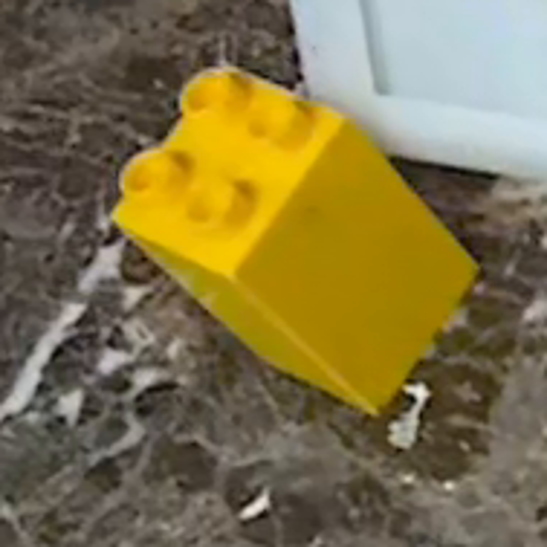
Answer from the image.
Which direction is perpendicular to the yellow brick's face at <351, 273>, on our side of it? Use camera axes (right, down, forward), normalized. (0.56, 0.23, -0.79)
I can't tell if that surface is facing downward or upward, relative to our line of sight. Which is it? Down.
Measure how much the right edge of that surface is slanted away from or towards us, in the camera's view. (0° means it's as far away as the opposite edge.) Away by 37 degrees.
